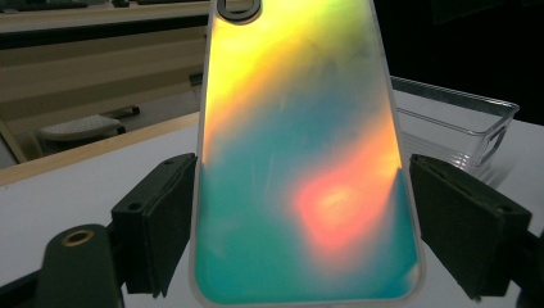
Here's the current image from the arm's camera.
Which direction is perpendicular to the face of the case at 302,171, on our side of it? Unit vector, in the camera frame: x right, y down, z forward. (-0.04, -0.31, -0.95)
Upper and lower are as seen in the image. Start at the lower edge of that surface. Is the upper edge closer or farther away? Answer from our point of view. farther away
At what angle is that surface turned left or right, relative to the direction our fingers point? left by 3 deg
